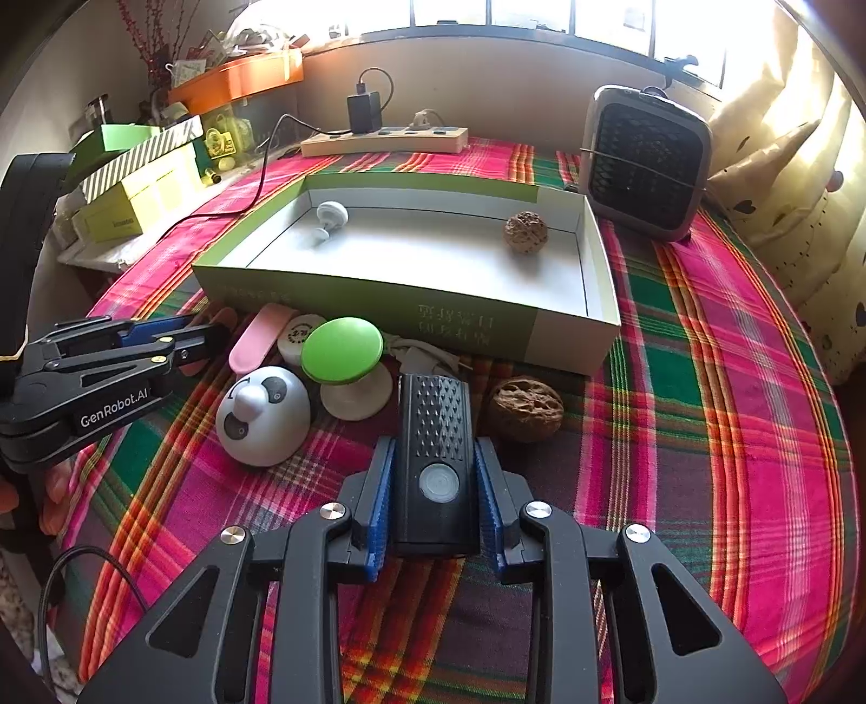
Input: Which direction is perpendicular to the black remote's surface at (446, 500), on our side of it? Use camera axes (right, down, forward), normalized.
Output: (0.15, -0.56, -0.82)
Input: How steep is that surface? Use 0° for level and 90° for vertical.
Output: 12°
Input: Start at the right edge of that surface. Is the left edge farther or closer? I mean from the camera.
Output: closer
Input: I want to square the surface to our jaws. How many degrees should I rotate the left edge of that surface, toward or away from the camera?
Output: turn it 8° away from the camera
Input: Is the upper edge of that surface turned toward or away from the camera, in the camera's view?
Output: away
